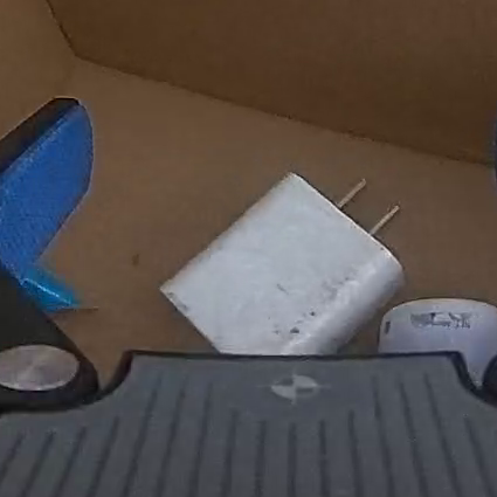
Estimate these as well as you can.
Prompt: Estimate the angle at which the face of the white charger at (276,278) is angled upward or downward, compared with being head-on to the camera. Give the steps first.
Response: Normal (right, down, forward): [-0.15, -0.33, -0.93]
Result: Upward by 18°

